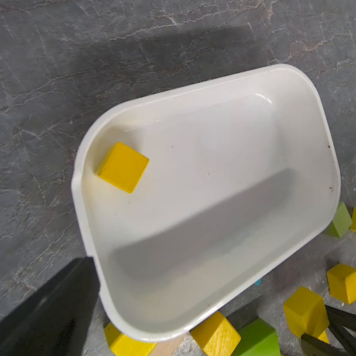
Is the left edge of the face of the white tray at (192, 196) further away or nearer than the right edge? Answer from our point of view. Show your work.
Normal (right, down, forward): [0.34, 0.04, -0.94]
Result: nearer
